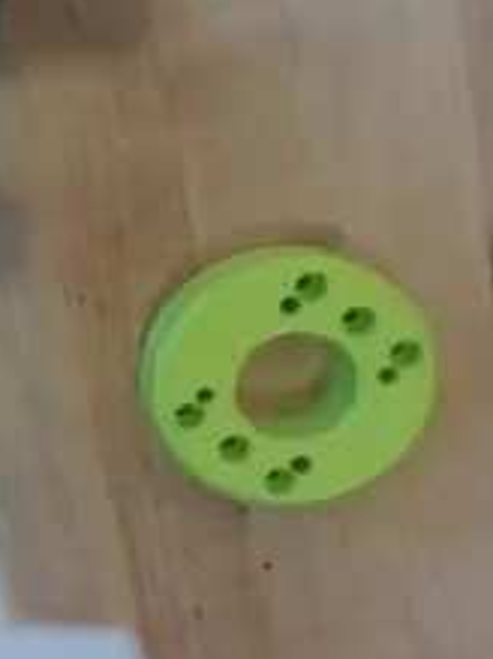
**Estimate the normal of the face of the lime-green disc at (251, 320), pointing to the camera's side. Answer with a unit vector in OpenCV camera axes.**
(0.35, 0.27, -0.90)

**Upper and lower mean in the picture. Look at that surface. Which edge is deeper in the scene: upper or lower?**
the lower edge

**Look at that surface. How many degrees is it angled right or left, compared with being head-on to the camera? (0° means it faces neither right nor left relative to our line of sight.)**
21° right

